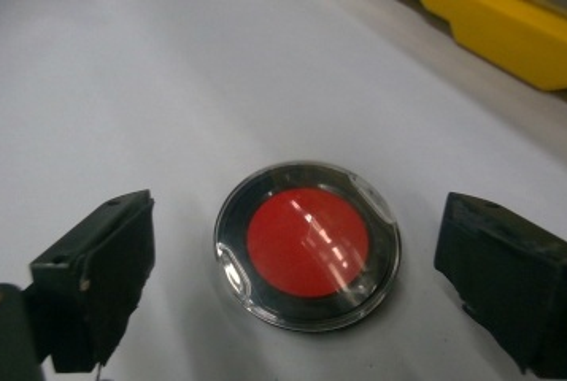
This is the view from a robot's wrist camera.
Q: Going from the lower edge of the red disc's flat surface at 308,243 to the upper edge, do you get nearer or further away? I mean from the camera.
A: Further away.
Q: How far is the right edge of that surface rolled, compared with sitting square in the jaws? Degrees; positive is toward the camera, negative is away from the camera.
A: 5
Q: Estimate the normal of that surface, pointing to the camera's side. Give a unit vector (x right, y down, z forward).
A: [-0.03, -0.54, -0.84]
